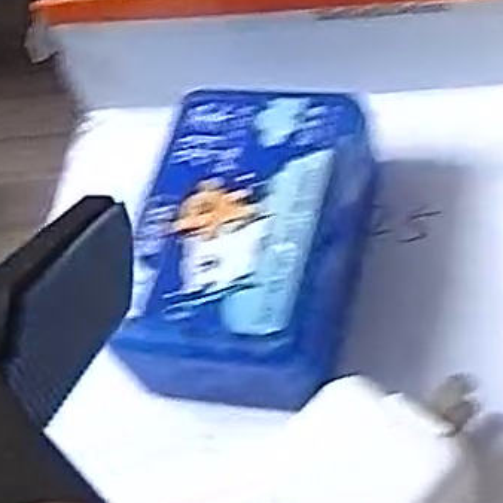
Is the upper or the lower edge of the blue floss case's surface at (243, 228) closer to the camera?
The lower edge.
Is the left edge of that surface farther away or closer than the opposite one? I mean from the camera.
Farther away.
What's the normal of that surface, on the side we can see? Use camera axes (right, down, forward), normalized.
(-0.25, -0.56, -0.79)
